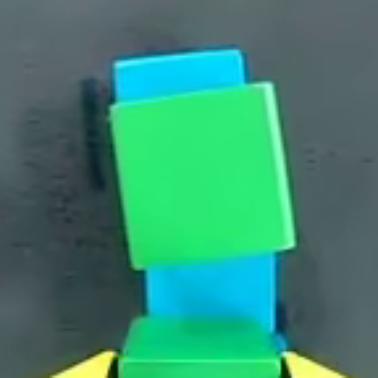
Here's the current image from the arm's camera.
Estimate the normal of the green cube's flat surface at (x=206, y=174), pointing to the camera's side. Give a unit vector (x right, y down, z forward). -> (-0.05, 0.05, -1.00)
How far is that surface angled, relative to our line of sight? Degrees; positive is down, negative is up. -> 1
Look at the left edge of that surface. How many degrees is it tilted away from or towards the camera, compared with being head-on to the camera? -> 1° away
